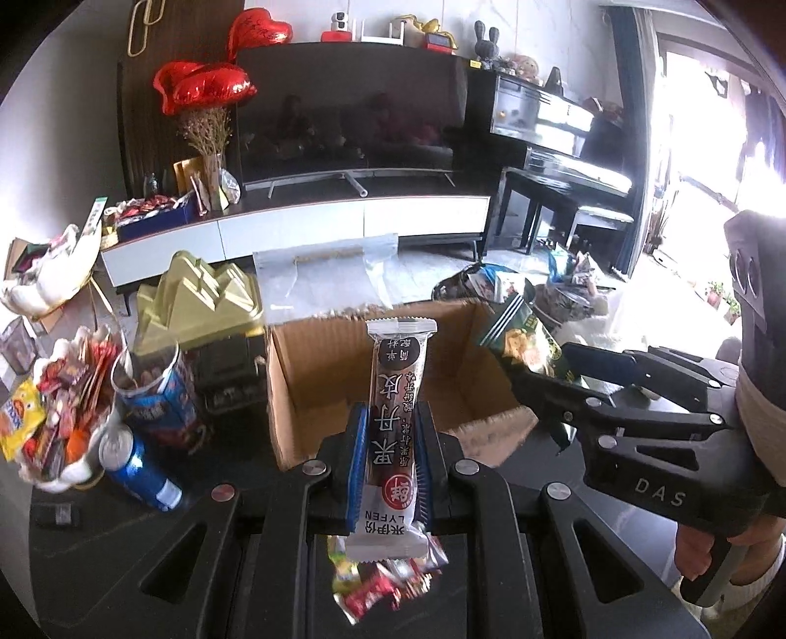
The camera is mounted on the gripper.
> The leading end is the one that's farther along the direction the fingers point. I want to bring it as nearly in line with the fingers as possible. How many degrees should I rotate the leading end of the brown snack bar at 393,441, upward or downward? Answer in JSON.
{"turn": "down", "degrees": 45}
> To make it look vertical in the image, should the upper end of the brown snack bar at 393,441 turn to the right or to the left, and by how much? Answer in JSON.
{"turn": "left", "degrees": 4}
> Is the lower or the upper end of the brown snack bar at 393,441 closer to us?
the lower end
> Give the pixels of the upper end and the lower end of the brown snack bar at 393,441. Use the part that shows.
401,316 and 383,563
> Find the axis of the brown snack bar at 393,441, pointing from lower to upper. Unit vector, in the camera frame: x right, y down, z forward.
x=0.06, y=-0.84, z=0.54
